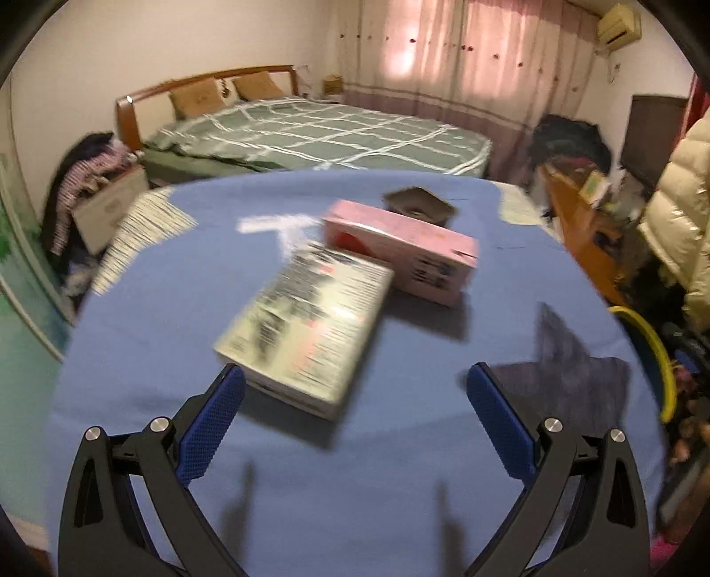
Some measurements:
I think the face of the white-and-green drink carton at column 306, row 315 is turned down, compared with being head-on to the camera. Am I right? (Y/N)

N

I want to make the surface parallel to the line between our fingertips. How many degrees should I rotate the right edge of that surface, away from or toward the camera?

turn it toward the camera by 5°

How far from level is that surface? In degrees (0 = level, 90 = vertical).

2°

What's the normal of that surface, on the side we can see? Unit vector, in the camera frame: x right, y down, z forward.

(0.11, -0.71, -0.70)

